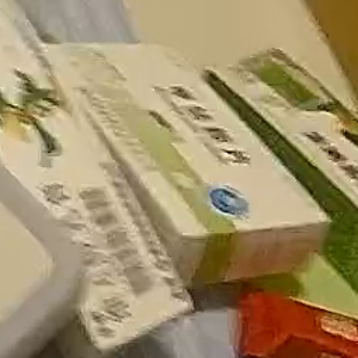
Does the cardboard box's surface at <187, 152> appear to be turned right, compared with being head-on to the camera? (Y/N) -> Y
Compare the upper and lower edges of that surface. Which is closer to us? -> Lower
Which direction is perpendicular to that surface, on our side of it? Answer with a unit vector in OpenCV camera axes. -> x=0.33, y=-0.79, z=-0.51
